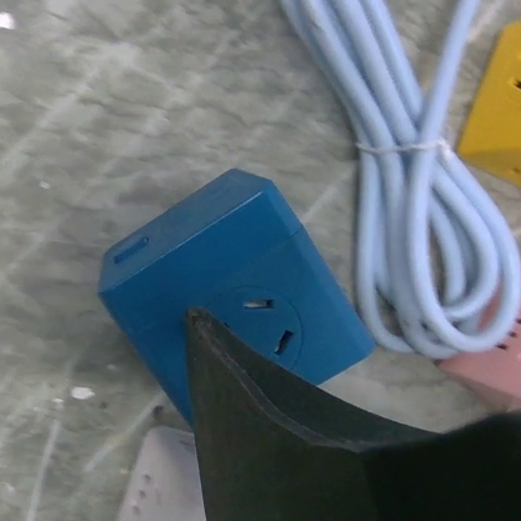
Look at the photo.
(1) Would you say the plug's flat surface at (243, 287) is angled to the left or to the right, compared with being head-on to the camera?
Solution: right
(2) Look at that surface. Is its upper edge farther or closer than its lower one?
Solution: closer
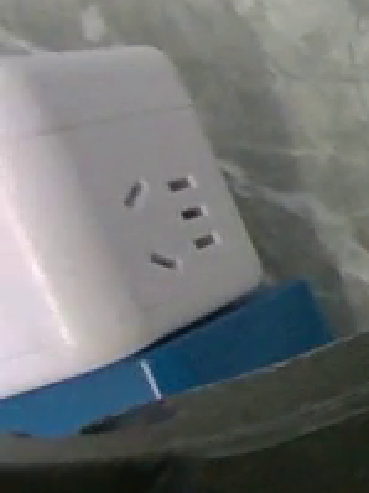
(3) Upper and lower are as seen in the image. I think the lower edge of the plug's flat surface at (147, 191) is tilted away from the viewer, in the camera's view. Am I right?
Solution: no
